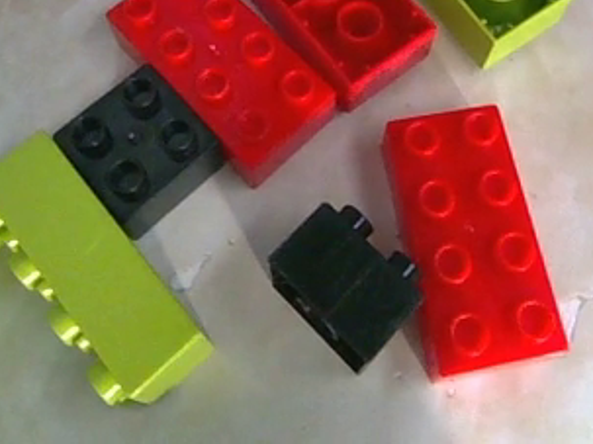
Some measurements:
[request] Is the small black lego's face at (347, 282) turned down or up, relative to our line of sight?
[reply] up
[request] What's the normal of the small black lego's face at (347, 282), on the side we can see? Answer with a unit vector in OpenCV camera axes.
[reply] [-0.02, -0.23, -0.97]
